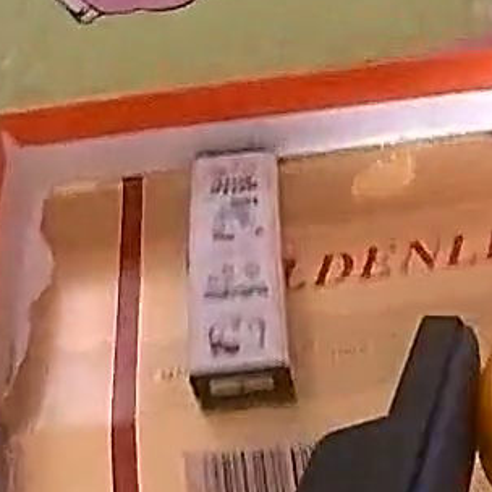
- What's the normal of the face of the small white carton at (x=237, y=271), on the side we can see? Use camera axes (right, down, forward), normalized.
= (-0.15, -0.68, -0.72)
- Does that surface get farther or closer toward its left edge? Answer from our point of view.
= Farther
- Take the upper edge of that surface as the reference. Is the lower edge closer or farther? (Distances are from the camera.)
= Closer
